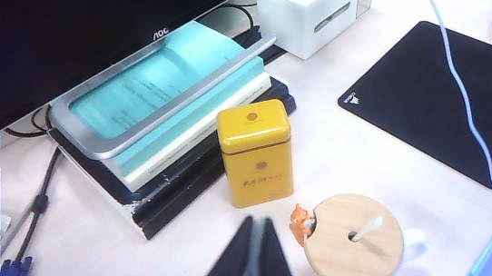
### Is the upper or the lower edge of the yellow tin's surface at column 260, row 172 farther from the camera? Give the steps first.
Normal (right, down, forward): [0.16, 0.74, -0.65]
Result: lower

